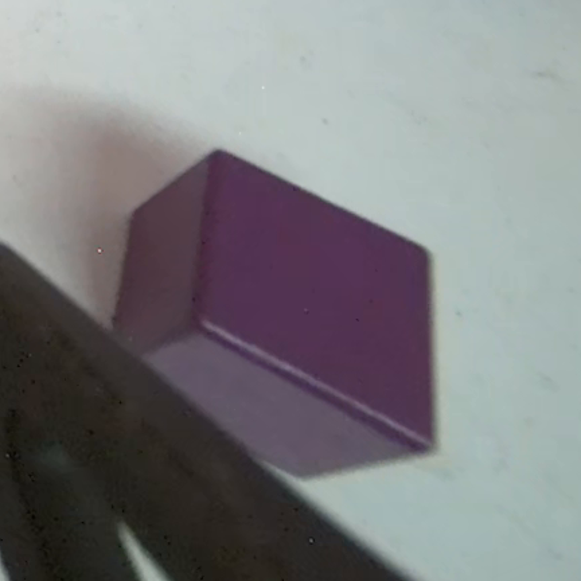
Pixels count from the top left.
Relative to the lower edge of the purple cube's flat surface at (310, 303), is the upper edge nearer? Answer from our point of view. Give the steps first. Normal (right, down, forward): x=0.51, y=-0.30, z=-0.81
Result: No
